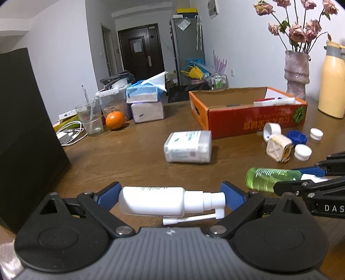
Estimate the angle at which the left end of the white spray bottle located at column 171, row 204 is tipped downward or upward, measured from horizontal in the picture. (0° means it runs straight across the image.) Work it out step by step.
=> Ends: left column 118, row 198; right column 225, row 205
Result: 4° up.
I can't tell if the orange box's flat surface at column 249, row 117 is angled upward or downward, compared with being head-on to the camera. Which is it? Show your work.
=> Normal (right, down, forward): (0.09, 0.51, -0.86)
Result: Down.
